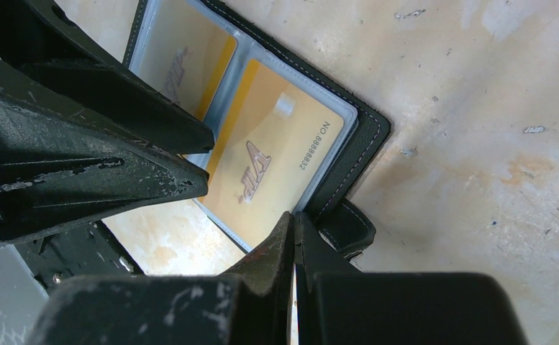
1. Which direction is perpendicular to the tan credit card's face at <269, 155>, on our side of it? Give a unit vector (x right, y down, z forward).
x=-0.51, y=0.17, z=-0.85
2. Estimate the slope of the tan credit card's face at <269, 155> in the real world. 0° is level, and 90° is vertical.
1 degree
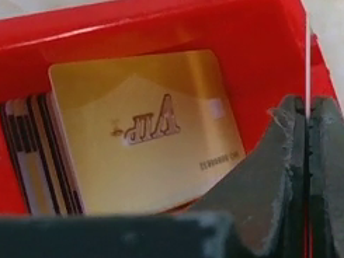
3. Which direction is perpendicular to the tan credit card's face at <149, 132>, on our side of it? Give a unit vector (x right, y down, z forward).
x=0.63, y=-0.15, z=-0.76
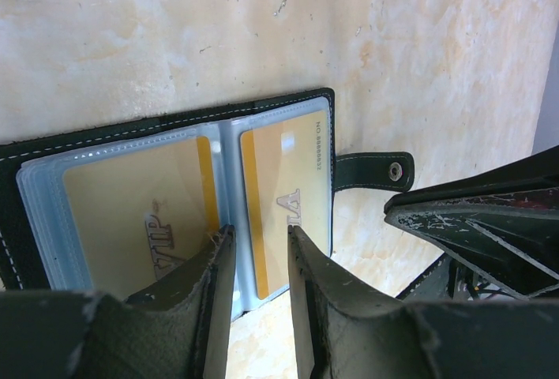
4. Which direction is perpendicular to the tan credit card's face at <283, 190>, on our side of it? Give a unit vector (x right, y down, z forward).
x=0.70, y=0.21, z=-0.68
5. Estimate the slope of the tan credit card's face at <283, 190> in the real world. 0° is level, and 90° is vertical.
0 degrees
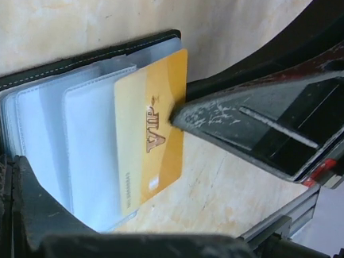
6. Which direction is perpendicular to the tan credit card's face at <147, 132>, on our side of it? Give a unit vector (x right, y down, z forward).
x=0.83, y=0.27, z=-0.49
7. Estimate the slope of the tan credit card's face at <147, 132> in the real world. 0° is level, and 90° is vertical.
5 degrees
